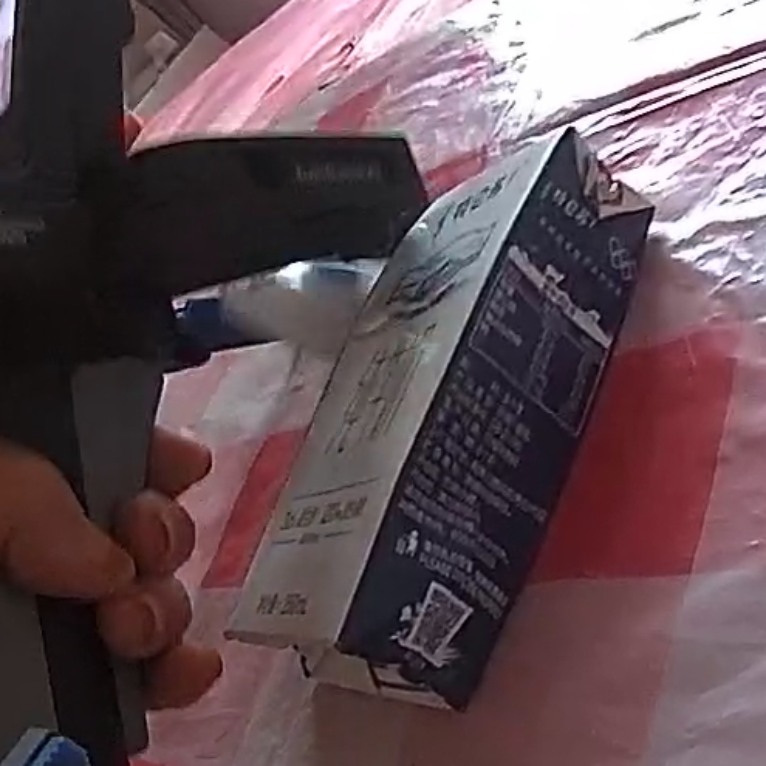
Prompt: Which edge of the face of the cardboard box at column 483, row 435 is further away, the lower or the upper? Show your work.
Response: Normal (right, down, forward): [0.52, -0.17, -0.84]
Result: The upper edge

